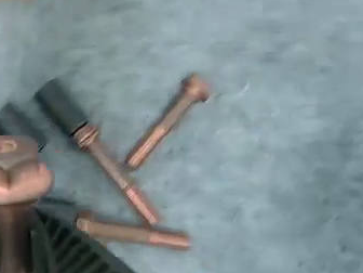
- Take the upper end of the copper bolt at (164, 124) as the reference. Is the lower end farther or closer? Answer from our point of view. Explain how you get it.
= Ends: lower (127, 166); upper (203, 79)
Axis, upper to lower (right, down, forward): x=-0.59, y=0.72, z=-0.37
Result: closer
